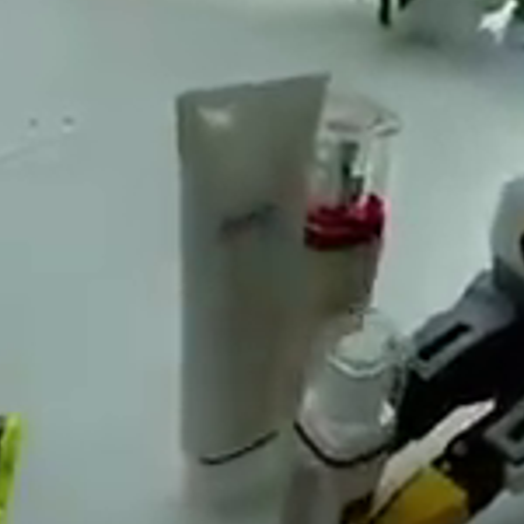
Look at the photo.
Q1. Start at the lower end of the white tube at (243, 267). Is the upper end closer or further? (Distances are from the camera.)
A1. Closer.

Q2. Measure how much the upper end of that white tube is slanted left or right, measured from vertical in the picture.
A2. Right by 1°.

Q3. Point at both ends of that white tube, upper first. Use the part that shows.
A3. (250, 71) and (240, 464)

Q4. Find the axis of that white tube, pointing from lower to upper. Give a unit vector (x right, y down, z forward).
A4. (0.04, -0.84, -0.54)

